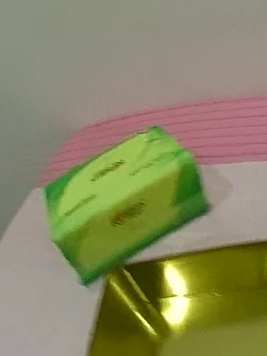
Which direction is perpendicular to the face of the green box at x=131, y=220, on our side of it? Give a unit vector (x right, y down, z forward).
x=0.26, y=0.36, z=-0.90
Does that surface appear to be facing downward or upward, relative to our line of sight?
down
